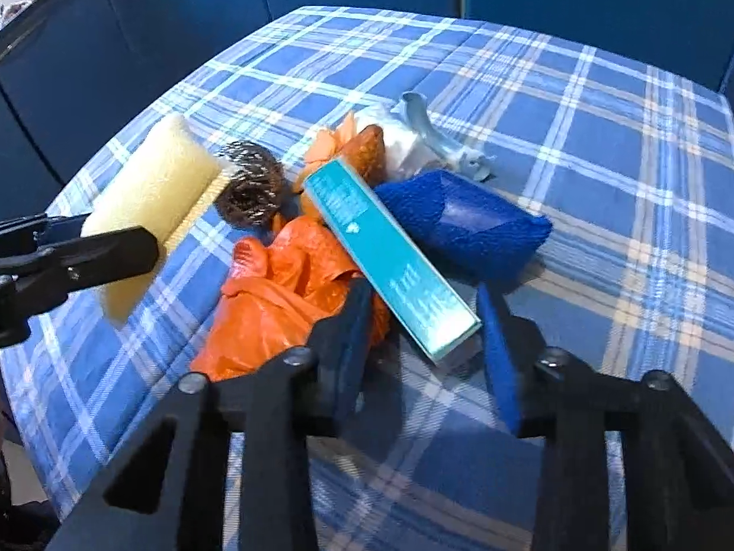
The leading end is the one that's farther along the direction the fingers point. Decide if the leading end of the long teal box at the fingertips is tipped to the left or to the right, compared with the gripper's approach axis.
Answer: Left
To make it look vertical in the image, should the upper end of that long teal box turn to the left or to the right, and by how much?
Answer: Turn it right by 38 degrees
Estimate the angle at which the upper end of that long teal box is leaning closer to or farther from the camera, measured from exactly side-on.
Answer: Farther by 29 degrees
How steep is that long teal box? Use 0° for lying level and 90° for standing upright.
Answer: 4 degrees
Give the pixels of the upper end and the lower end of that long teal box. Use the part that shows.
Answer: x=320, y=168 and x=458, y=346
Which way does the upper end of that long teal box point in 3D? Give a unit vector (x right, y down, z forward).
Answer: [-0.52, -0.73, 0.44]
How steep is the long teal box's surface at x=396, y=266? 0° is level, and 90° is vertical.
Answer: 12 degrees
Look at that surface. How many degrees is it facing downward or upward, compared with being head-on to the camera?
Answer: Up by 20 degrees
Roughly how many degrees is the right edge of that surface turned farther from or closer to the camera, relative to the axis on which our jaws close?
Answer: Closer by 10 degrees
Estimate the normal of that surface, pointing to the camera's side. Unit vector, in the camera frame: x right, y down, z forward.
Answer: [-0.31, -0.31, -0.90]
